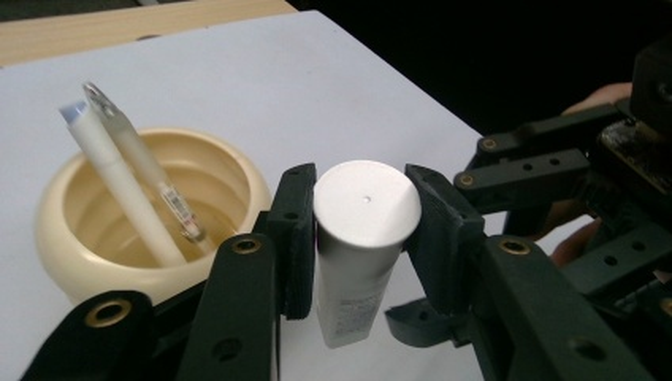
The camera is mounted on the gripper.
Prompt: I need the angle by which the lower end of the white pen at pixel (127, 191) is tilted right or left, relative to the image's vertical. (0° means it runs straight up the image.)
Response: Right by 33°.

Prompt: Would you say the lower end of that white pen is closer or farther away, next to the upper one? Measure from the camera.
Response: Farther away.

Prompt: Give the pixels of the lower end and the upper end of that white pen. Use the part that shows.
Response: (176, 267) and (71, 104)

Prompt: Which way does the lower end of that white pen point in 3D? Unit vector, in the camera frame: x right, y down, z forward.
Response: x=0.29, y=0.85, z=0.44

